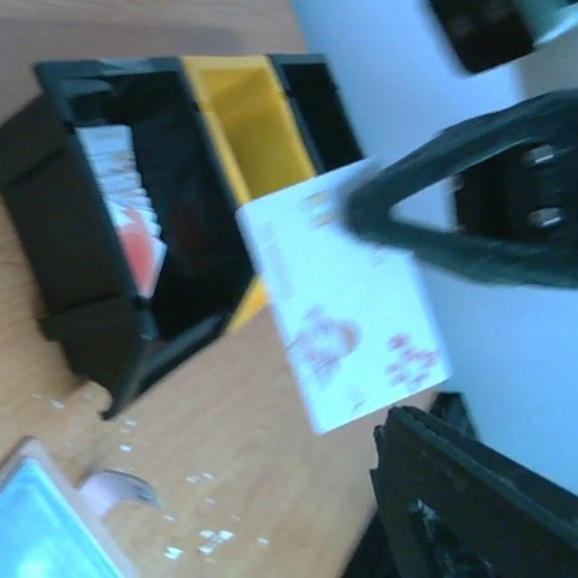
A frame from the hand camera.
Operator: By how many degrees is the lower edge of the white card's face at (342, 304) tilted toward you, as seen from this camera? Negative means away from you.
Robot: 4
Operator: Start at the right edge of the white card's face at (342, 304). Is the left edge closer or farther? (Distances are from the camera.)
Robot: Closer
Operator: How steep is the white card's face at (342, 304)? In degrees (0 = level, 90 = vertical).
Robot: 44°
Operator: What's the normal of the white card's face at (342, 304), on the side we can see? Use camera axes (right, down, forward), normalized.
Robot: (0.28, -0.10, -0.95)
